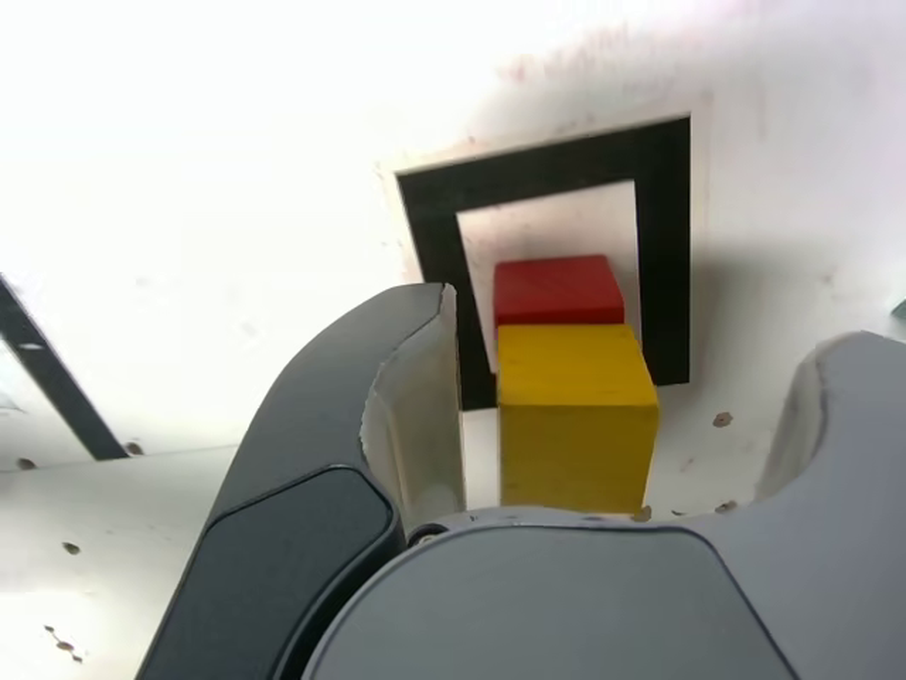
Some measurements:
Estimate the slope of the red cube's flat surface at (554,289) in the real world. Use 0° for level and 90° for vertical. 89°
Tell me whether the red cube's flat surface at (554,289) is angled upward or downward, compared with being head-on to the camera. up
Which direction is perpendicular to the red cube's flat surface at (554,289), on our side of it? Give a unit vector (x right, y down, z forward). [-0.12, -0.84, -0.53]
